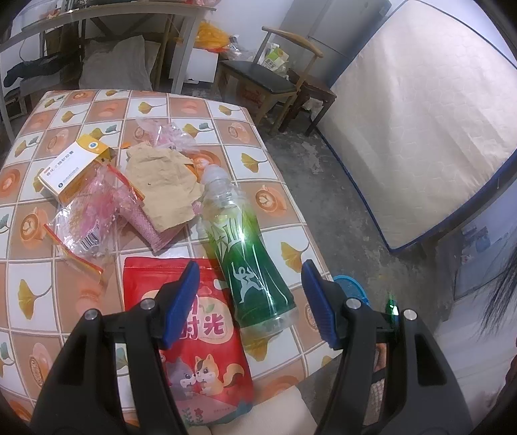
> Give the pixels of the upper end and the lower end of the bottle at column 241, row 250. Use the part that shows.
column 210, row 164 and column 275, row 334
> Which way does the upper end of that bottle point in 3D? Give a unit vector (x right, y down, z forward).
[-0.37, -0.82, 0.43]
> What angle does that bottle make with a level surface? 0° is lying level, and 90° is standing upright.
3°
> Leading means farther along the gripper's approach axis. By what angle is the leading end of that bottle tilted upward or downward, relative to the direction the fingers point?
up by 45°
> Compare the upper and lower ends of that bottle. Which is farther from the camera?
upper
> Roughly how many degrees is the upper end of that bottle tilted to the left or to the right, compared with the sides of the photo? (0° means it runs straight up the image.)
left by 21°
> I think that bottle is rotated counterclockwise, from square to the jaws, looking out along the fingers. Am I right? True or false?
true
